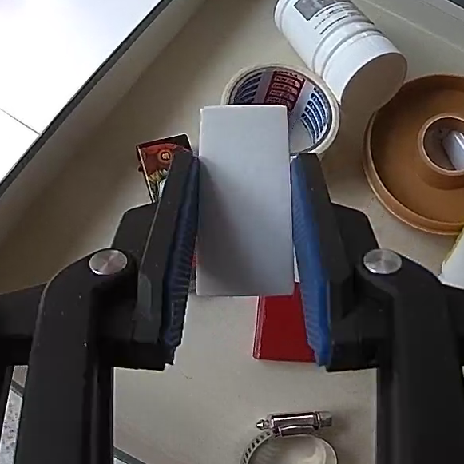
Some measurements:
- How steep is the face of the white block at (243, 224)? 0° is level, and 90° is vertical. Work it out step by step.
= Normal (right, down, forward): (0.01, -0.01, -1.00)
Up: (0.16, -0.30, -0.94)
Result: 19°
